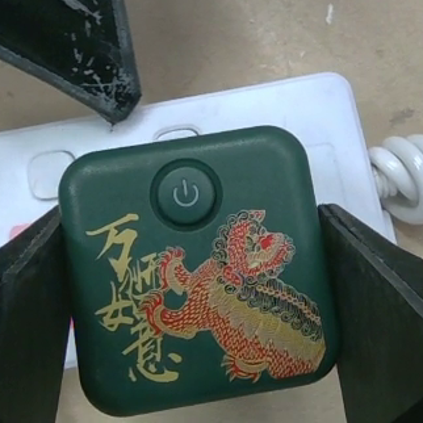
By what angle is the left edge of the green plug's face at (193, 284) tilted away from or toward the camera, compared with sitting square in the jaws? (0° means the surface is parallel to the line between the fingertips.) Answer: toward by 1 degree
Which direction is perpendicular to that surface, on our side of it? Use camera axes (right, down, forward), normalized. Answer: [0.02, 0.01, -1.00]
